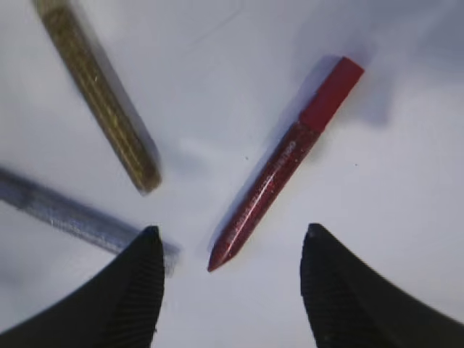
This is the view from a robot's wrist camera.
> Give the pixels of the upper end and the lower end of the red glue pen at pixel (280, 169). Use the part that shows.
(354, 62) and (209, 271)
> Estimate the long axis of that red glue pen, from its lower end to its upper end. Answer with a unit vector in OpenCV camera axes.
x=0.48, y=-0.76, z=-0.44
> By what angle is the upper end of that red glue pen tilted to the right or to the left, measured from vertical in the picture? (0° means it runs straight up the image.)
35 deg to the right
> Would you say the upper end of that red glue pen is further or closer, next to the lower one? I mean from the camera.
Closer
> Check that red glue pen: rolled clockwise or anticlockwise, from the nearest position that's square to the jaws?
Clockwise
